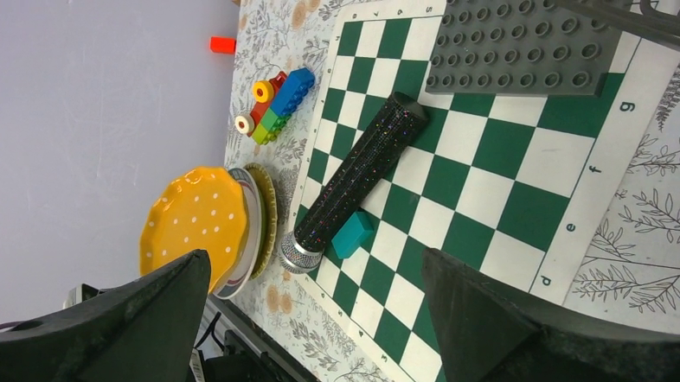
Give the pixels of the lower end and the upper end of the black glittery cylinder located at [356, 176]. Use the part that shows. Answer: [302, 247] and [414, 99]
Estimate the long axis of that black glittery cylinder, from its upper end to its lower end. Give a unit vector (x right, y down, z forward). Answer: (-0.51, 0.68, 0.52)
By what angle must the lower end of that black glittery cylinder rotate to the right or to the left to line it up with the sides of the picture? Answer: Turn it right by 37°.
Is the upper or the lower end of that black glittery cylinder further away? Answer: Lower.
